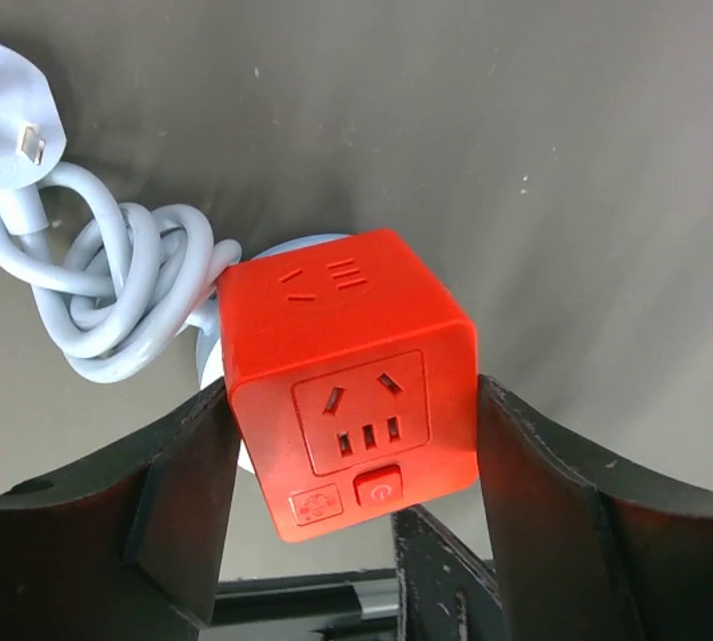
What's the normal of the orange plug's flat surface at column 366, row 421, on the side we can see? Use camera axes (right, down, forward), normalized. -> x=0.25, y=0.44, z=-0.86
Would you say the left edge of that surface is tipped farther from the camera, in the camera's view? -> No.
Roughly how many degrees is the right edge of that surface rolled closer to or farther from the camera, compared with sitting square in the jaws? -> 15 degrees farther.
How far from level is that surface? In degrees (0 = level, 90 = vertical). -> 5 degrees.
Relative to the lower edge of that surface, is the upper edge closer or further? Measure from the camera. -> Closer.
